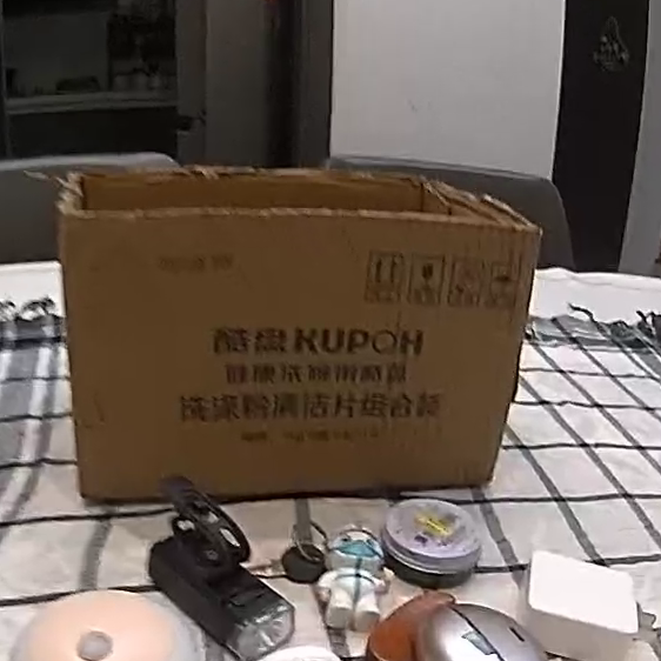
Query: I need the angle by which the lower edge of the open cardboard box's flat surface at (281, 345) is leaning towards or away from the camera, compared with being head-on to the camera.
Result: 23° away
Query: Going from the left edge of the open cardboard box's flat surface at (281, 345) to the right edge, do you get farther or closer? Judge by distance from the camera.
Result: farther
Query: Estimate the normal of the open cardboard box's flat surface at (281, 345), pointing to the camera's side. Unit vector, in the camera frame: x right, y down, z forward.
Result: [0.24, 0.36, -0.90]
